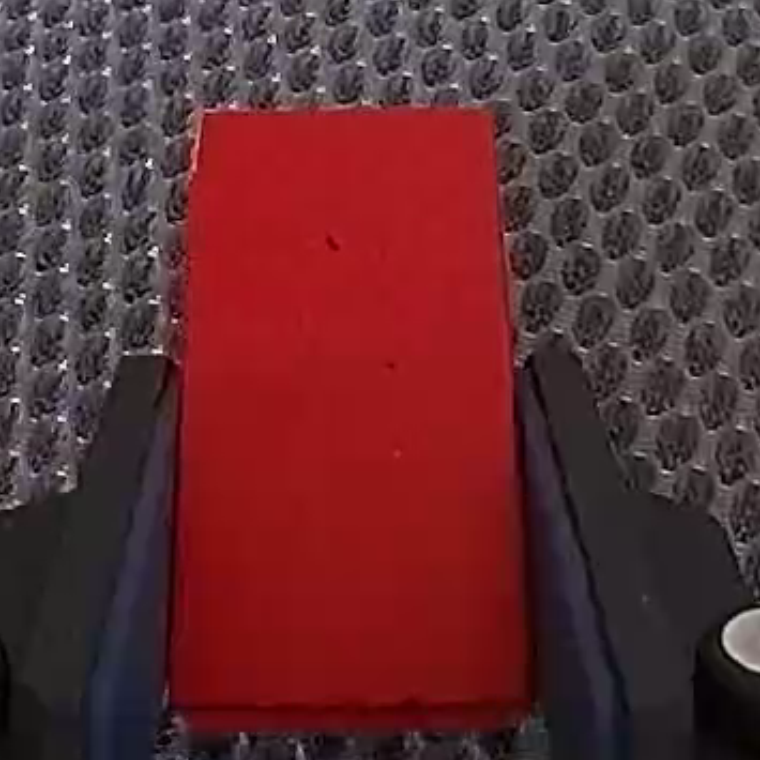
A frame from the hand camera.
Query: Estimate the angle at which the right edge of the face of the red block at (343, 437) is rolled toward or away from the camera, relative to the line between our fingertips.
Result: 4° toward the camera
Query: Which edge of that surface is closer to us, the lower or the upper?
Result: The lower edge
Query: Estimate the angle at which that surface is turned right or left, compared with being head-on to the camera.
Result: 4° left
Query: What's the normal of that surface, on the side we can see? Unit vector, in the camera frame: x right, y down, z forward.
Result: (-0.04, -0.38, -0.92)
